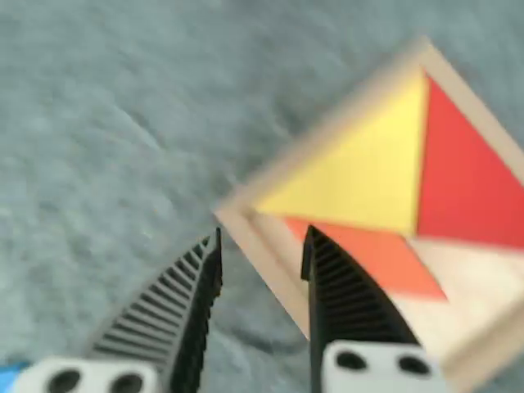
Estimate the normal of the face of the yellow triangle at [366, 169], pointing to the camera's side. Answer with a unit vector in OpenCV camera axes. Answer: x=-0.01, y=-0.01, z=-1.00
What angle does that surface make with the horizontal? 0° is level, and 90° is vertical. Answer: 1 degree
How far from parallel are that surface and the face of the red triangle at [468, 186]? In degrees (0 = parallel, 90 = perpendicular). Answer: 1 degree
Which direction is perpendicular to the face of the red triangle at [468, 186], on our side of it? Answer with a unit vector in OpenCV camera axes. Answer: x=-0.03, y=-0.02, z=-1.00
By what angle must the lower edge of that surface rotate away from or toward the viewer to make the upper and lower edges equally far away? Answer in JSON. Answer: {"turn": "away", "degrees": 3}
